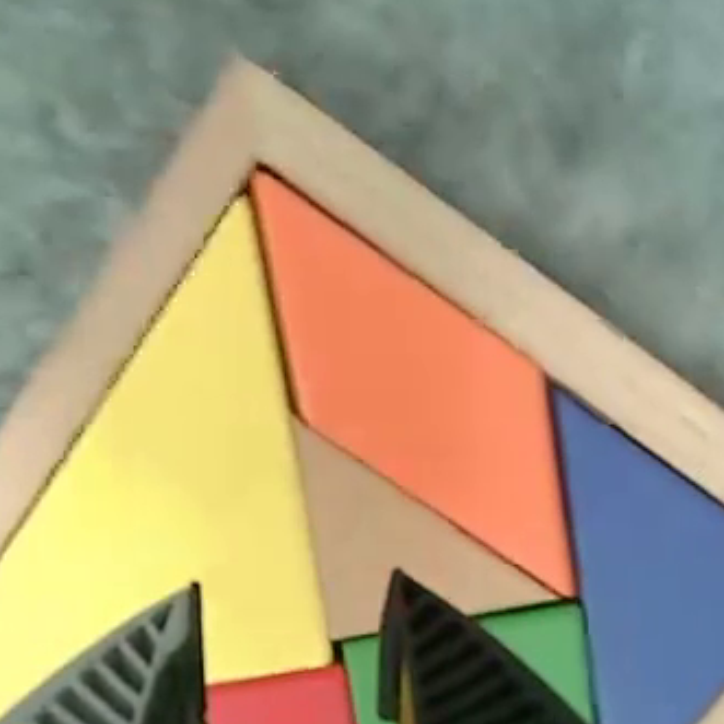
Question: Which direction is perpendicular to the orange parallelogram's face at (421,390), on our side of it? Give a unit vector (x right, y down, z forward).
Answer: [0.09, 0.13, -0.99]

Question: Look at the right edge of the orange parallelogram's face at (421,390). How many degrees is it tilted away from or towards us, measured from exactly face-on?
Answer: 8 degrees away

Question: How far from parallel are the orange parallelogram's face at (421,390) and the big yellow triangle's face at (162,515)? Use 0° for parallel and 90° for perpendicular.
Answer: 2 degrees

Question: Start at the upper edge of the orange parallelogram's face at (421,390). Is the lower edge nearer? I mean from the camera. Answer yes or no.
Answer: no

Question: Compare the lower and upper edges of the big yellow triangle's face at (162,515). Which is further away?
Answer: lower

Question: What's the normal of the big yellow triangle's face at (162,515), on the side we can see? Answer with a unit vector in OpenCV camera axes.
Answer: [0.10, 0.10, -0.99]

